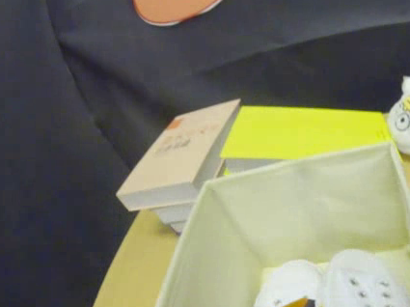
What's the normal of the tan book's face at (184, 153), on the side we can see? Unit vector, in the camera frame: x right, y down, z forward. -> [-0.44, -0.78, -0.45]
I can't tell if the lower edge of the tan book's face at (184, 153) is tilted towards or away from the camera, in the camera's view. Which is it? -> towards
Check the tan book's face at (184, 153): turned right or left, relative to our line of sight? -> left
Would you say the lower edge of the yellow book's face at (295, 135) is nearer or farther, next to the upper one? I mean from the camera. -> nearer
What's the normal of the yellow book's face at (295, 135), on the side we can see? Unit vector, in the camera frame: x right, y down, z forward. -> [-0.14, -0.79, -0.59]
